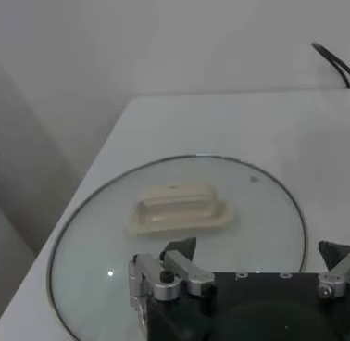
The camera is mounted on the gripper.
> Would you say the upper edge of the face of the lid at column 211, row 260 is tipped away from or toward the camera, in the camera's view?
Away
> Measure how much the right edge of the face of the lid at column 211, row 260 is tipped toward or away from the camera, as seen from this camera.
7° toward
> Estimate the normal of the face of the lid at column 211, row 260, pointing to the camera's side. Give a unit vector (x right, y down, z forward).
(-0.17, -0.77, -0.61)
